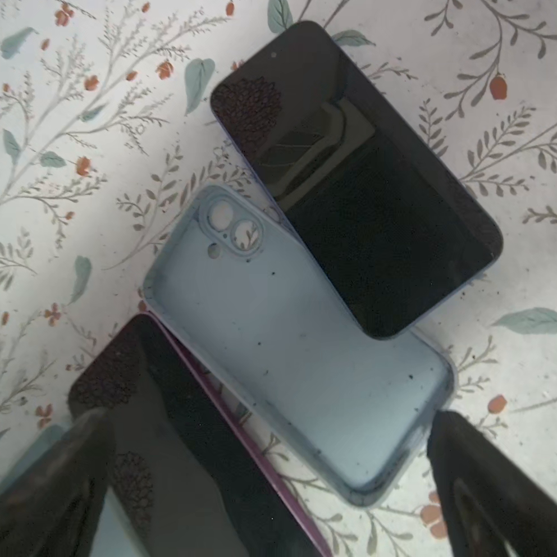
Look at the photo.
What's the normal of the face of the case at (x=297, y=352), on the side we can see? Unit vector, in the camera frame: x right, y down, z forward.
(-0.25, -0.04, -0.97)

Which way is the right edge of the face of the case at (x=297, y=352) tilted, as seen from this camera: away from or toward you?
Toward.

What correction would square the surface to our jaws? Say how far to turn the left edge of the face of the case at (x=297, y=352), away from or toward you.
Turn it toward me by 16°.

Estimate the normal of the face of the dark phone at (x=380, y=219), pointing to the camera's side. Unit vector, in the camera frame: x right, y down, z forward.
(-0.19, -0.13, -0.97)

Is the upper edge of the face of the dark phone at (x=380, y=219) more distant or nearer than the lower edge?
More distant.

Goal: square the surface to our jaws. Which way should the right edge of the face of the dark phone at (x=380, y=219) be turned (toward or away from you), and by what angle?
Turn it away from me by 13°.

